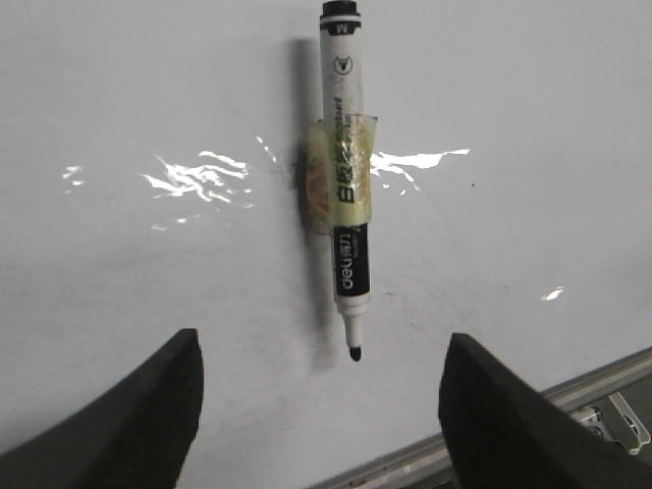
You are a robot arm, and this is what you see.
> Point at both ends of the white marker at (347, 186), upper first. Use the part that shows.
(338, 0) and (355, 361)
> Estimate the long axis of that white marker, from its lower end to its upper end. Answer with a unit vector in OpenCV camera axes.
[-0.05, -0.98, -0.21]
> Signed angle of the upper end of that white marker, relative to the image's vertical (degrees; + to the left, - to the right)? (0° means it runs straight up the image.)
3
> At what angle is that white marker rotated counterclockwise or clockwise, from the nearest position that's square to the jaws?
5 degrees CCW
